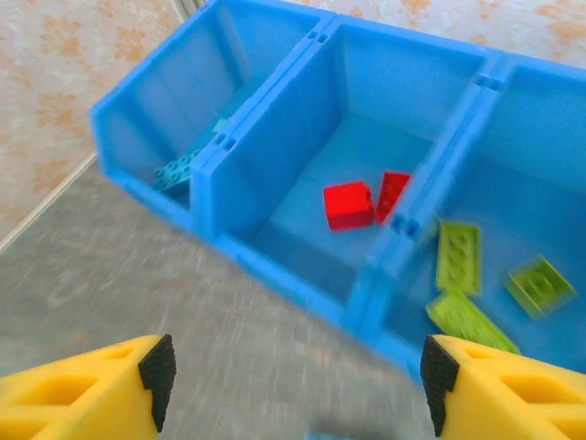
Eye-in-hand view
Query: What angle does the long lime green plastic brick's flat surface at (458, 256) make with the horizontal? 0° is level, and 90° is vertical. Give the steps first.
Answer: Normal (right, down, forward): x=-0.18, y=-0.54, z=-0.82
Up: x=-0.21, y=-0.45, z=-0.87
Result: 6°
